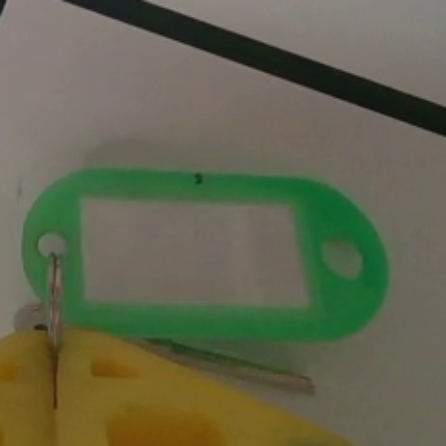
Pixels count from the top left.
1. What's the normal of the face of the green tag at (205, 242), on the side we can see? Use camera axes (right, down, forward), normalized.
[0.17, 0.12, -0.98]
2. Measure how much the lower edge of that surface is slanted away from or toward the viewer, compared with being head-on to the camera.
8° away
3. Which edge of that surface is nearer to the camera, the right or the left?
left
